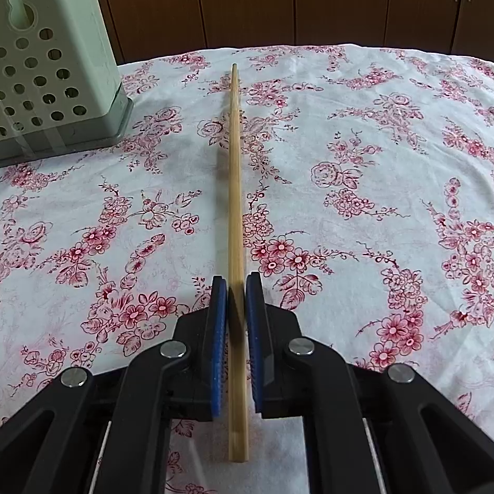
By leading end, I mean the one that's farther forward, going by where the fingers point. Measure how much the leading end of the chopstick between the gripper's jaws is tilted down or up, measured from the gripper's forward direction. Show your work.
Ends: upper <233, 64>; lower <238, 461>
Axis, lower to upper (right, down, forward): [-0.03, -0.84, 0.54]
Fingers: [-0.03, -0.38, 0.93]
Result: 35 deg up
